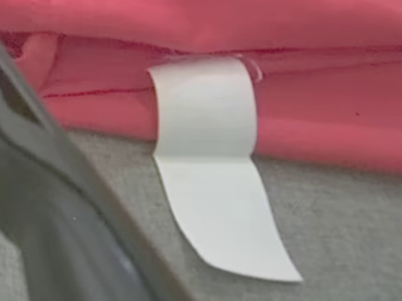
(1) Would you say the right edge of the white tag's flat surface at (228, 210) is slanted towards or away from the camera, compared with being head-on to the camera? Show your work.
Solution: Normal (right, down, forward): x=0.39, y=-0.57, z=-0.72
Result: away
